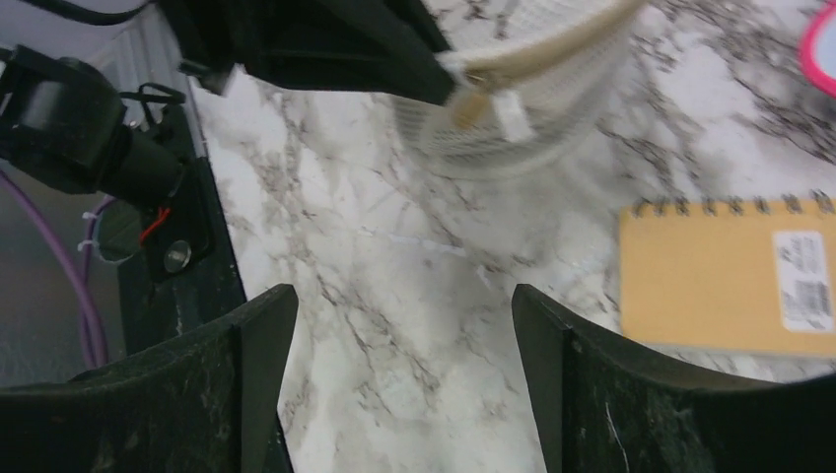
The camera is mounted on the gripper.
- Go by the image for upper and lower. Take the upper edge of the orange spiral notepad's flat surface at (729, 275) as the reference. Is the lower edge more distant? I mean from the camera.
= no
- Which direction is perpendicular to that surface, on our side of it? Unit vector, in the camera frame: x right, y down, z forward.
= [-0.38, -0.28, -0.88]
